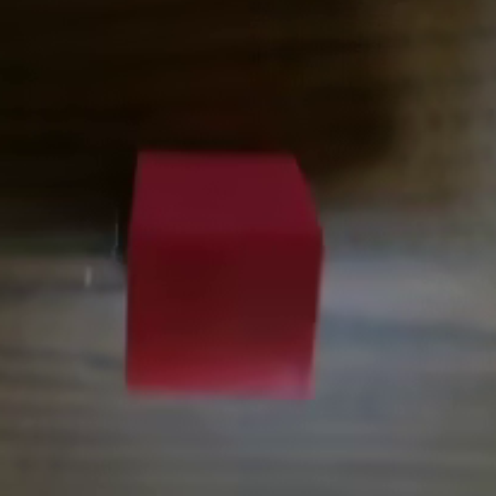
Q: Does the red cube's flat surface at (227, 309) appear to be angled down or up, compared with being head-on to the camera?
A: Down
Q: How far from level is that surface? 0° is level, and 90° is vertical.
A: 8 degrees
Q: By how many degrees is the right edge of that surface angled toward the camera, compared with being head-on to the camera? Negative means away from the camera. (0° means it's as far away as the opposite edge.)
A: -5
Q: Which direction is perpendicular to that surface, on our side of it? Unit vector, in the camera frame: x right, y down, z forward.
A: x=0.11, y=0.33, z=-0.94
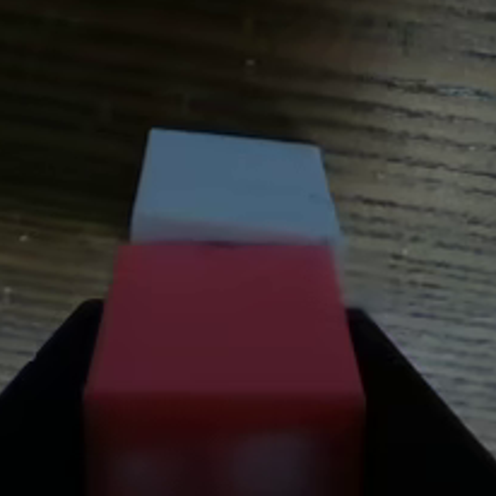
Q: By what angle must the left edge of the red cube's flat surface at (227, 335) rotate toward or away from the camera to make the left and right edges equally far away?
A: Turn it away from the camera by 5 degrees
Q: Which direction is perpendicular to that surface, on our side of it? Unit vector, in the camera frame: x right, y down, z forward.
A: x=0.07, y=-0.82, z=-0.56
